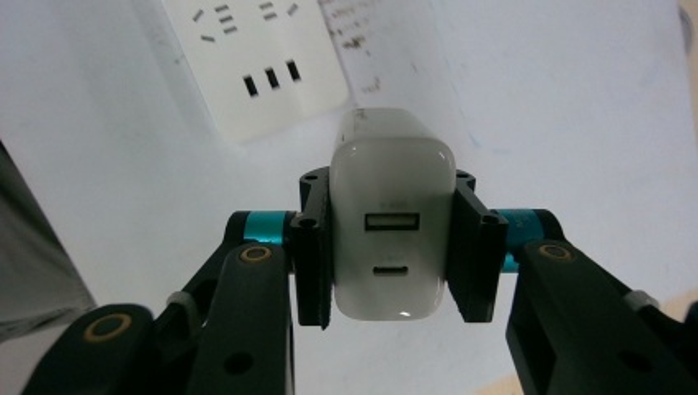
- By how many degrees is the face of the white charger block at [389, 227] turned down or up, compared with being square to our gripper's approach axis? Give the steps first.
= Normal (right, down, forward): x=-0.01, y=0.32, z=-0.95
Fingers: x=-0.01, y=-0.31, z=0.95
Result: 0°
